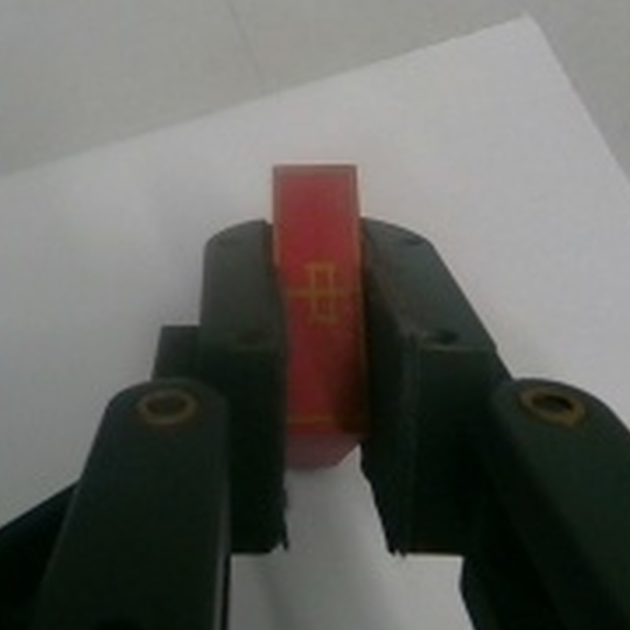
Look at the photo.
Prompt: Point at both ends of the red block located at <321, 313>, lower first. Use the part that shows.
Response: <333, 467> and <310, 164>

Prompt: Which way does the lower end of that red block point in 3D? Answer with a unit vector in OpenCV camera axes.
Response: x=0.07, y=0.95, z=-0.30

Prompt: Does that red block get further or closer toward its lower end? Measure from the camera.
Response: closer

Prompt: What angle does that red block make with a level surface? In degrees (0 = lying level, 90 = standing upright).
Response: 1 degree

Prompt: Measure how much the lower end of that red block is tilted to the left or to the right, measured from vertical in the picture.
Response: right by 4 degrees

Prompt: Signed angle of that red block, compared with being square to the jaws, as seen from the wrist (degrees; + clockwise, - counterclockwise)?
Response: -3

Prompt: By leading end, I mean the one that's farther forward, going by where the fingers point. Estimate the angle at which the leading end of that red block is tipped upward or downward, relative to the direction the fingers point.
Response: up by 49 degrees

